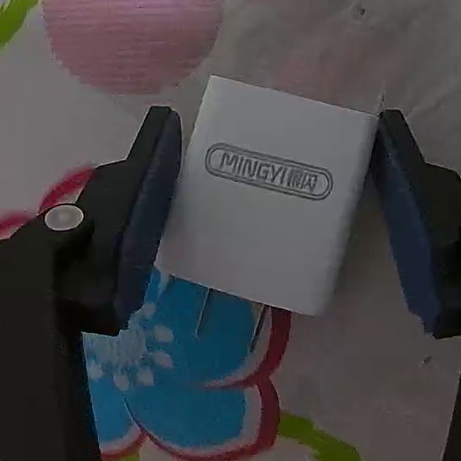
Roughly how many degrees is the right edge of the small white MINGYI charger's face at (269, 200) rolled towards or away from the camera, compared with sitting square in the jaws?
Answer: towards the camera by 4°
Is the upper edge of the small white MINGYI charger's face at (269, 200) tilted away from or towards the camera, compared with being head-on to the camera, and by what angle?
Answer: 0°
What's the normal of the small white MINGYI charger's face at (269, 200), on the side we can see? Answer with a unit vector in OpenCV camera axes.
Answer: x=-0.13, y=0.06, z=-0.99
